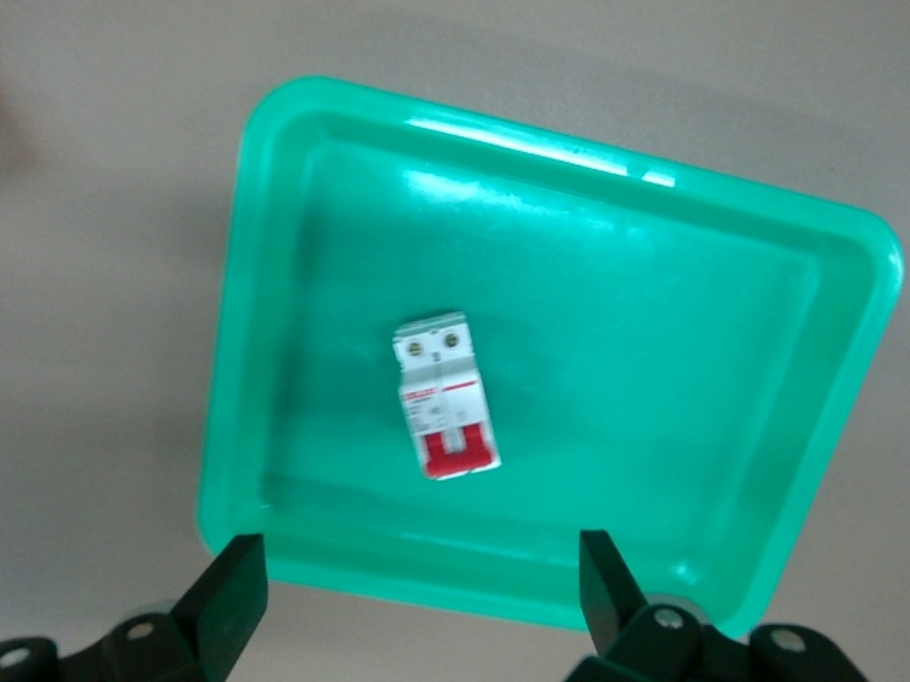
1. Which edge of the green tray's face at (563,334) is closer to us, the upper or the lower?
upper
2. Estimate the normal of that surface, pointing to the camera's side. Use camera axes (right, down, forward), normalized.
x=0.01, y=0.26, z=-0.97
